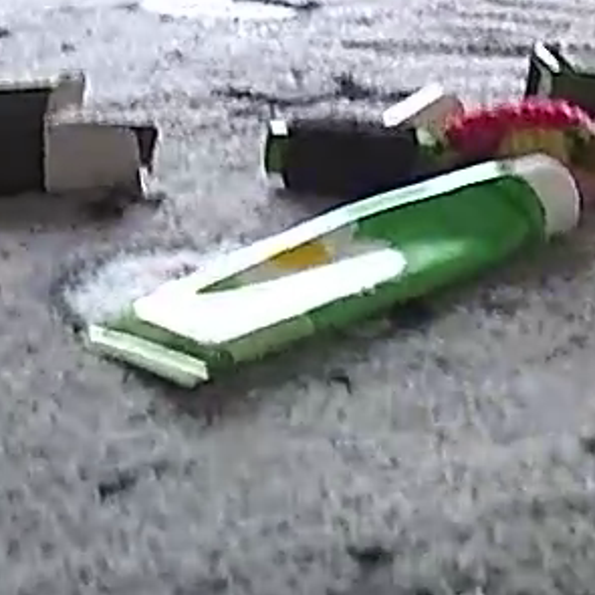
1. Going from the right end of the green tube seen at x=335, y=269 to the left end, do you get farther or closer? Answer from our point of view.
Closer
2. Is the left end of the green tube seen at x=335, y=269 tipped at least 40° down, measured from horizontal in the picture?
No
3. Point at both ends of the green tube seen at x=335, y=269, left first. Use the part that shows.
x=101, y=371 and x=574, y=180
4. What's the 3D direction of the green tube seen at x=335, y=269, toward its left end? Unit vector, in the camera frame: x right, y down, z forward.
(-0.72, 0.31, -0.63)
